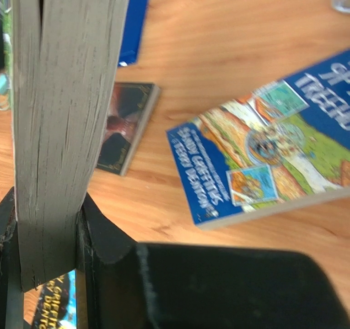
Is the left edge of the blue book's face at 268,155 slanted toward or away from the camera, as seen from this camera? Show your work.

Normal (right, down, forward): [-0.36, -0.37, -0.86]
Result: away from the camera

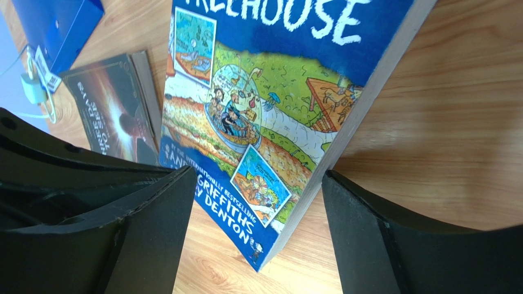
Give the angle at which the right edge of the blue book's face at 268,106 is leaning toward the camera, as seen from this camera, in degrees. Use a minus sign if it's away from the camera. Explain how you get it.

Normal (right, down, forward): [-0.65, 0.28, -0.70]
Result: 40

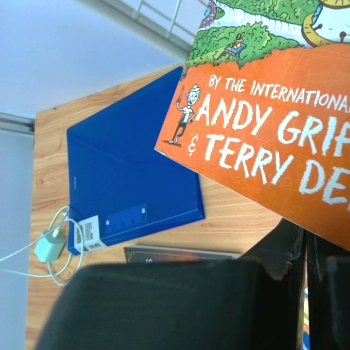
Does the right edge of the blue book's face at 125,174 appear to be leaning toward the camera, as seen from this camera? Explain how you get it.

Normal (right, down, forward): [-0.74, -0.14, -0.66]
Result: yes

